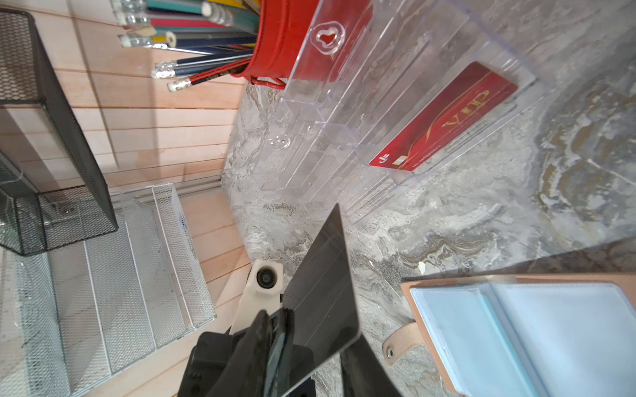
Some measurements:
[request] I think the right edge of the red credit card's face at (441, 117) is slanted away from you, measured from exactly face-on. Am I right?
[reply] Yes
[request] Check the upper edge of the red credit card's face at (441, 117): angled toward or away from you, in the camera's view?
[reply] Toward me
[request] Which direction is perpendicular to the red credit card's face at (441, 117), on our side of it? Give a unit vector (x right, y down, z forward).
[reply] [0.22, 0.88, -0.43]
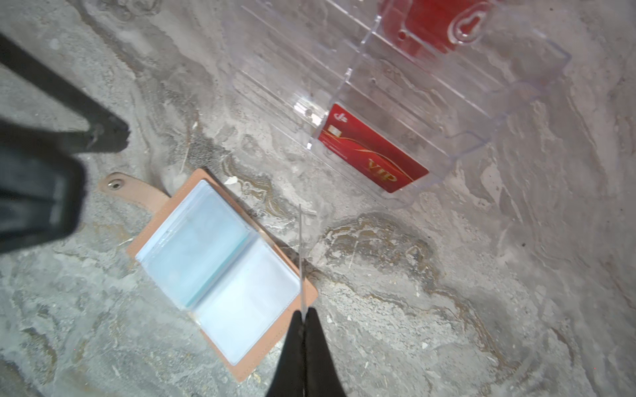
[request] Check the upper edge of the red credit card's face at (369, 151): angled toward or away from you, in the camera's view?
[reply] Toward me
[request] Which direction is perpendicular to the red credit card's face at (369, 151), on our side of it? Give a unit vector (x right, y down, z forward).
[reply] [-0.52, 0.78, -0.35]
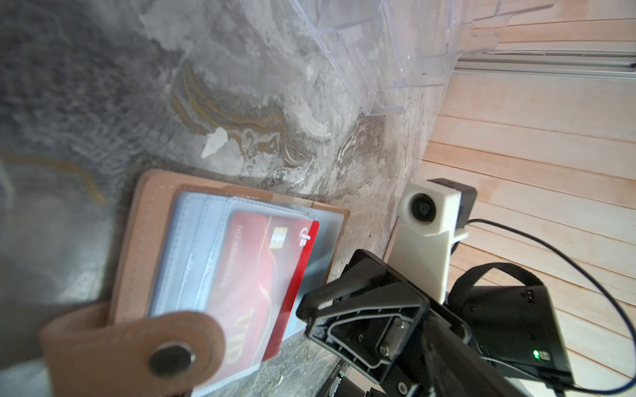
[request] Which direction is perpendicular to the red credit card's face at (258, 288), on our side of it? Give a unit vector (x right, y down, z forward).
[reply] [0.80, 0.31, -0.52]
